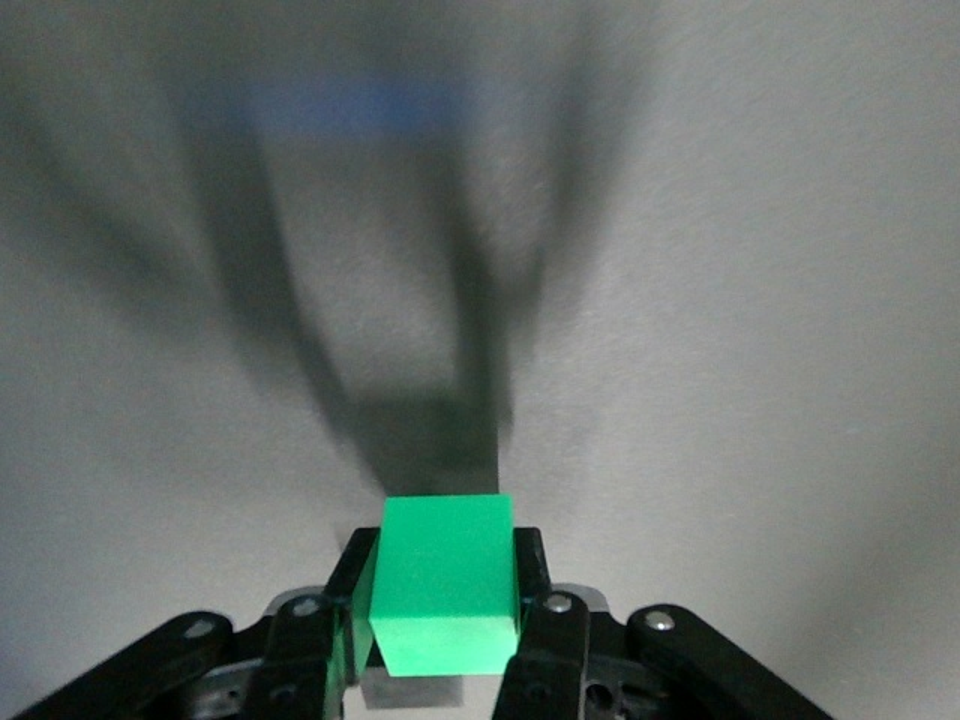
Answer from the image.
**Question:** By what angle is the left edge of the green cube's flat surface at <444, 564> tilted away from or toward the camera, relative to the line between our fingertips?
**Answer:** 0 degrees

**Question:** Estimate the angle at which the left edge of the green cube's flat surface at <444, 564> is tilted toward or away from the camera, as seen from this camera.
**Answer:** away from the camera by 5 degrees

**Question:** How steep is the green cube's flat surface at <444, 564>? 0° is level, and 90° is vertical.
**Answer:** 88 degrees

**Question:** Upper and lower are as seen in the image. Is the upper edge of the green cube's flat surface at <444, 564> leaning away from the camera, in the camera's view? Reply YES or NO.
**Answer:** YES

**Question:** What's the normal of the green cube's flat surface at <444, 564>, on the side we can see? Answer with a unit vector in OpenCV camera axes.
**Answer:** x=-0.03, y=-0.76, z=-0.65

